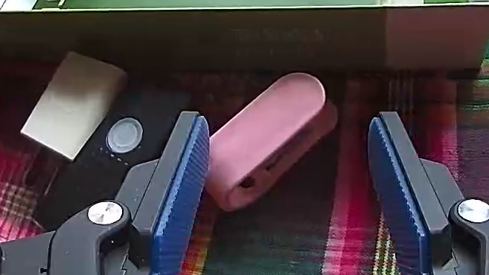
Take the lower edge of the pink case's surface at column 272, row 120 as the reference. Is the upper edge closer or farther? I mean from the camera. Farther
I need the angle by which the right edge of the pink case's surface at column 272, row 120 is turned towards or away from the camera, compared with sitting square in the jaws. Towards by 10°
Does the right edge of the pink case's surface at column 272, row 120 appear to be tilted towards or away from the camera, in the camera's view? Towards
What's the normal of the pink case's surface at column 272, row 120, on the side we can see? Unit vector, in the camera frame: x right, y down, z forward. (-0.24, -0.42, -0.88)
